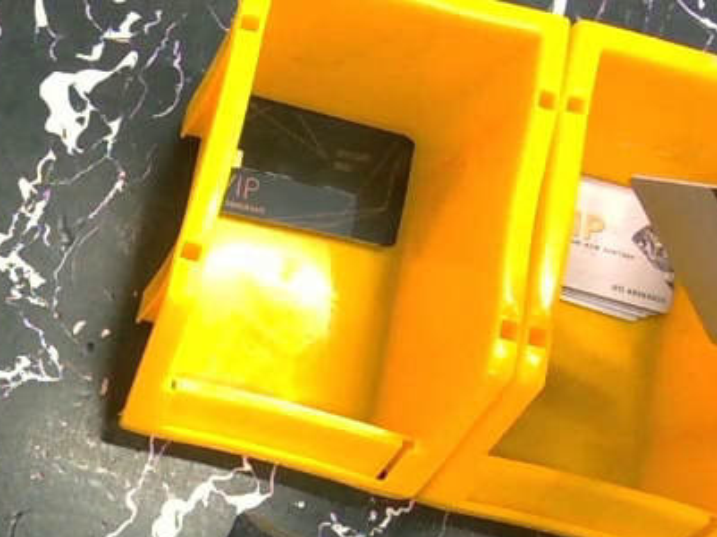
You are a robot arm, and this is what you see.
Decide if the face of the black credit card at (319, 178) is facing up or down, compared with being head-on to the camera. Up.
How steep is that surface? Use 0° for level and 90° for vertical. 1 degree.
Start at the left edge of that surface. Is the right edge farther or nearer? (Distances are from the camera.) Farther.
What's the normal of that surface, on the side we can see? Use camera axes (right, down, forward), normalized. x=0.42, y=-0.29, z=-0.86
